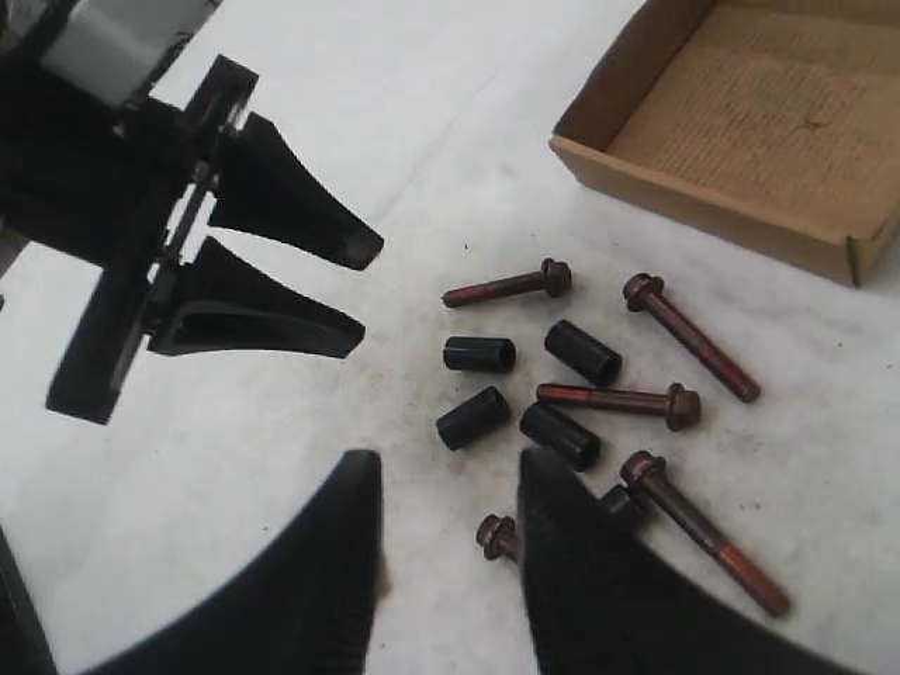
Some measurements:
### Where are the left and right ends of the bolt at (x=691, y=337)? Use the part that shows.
(x=630, y=280) and (x=756, y=398)

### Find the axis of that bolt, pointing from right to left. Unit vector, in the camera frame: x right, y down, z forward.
(-0.50, -0.66, 0.56)

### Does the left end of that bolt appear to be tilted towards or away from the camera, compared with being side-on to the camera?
Away from the camera

